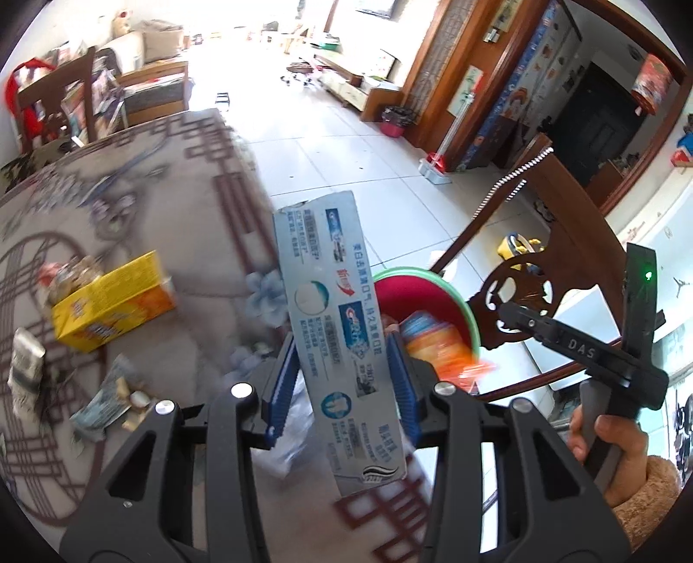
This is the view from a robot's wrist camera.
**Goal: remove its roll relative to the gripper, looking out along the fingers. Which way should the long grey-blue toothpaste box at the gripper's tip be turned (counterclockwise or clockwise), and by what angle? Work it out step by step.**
Ends: upper x=317, y=196; lower x=372, y=490
Axis, lower to upper (right, down, forward): (-0.17, -0.98, -0.05)
Fingers: (-0.02, -0.30, 0.95)
Result: turn it 11° clockwise

